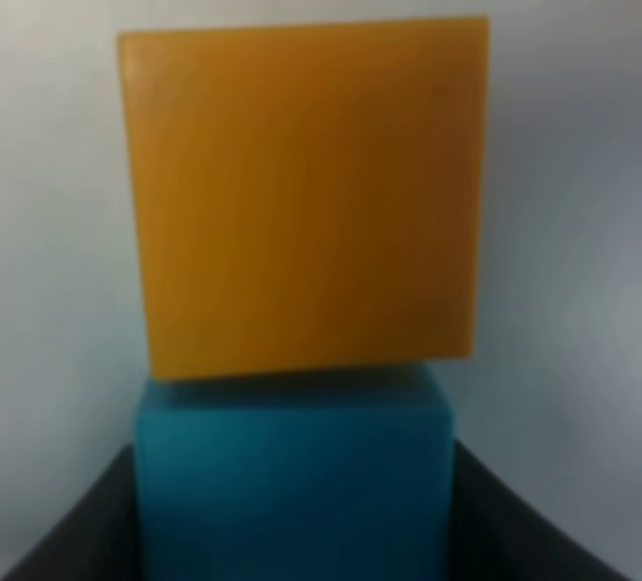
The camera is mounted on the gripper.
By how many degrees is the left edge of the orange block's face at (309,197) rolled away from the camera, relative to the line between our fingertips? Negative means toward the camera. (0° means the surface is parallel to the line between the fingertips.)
-4
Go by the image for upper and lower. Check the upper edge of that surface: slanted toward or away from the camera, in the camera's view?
Toward.
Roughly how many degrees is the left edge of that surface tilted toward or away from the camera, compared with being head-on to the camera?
8° toward.
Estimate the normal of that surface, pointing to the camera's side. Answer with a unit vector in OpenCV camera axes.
(0.16, 0.27, -0.95)
